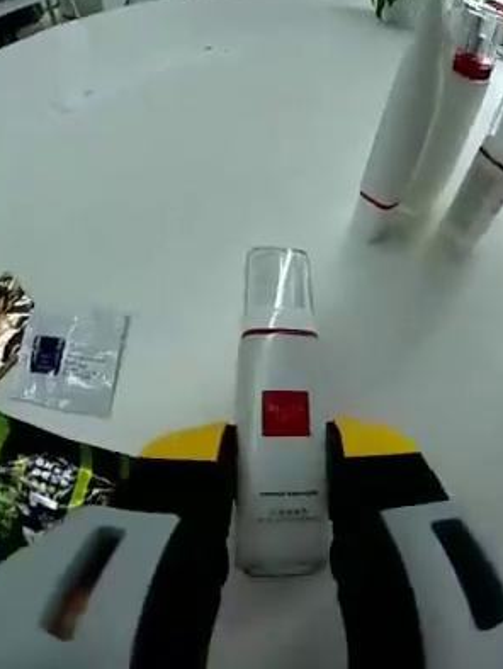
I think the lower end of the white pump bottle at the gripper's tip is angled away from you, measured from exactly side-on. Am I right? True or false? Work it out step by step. Ends: lower <288, 575>; upper <271, 247>
Axis, upper to lower (right, down, forward): (0.01, 0.89, -0.46)
Result: false
